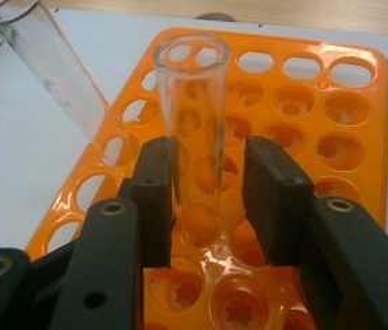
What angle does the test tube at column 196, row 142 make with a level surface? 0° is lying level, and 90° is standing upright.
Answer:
80 deg
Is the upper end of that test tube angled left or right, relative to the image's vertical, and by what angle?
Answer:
Left by 2 deg
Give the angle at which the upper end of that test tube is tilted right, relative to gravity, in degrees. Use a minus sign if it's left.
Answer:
6
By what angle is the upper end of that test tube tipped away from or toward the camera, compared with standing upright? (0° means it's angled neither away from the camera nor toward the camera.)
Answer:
Away from the camera by 8 deg
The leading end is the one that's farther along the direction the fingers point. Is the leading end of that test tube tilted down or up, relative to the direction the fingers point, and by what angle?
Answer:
Down by 57 deg
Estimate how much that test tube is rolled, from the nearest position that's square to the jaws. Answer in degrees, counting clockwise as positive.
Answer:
-4
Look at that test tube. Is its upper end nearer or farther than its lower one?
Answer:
Nearer
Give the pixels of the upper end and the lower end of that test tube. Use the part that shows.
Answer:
column 191, row 34 and column 200, row 245
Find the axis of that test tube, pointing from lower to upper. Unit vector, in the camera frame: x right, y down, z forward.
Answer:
x=-0.03, y=-0.64, z=-0.77
